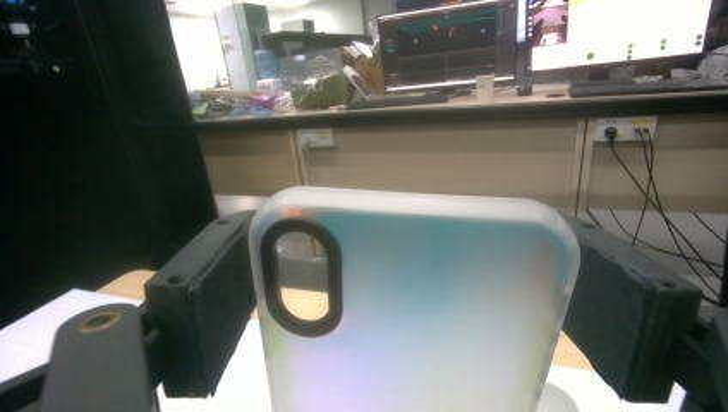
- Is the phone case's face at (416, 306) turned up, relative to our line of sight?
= no
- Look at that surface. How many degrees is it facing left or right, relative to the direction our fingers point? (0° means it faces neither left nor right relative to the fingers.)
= 4 deg left
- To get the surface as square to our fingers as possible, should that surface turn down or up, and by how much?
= turn it 4 deg up
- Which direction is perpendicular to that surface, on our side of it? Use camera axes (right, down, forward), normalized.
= (-0.06, 0.37, -0.93)
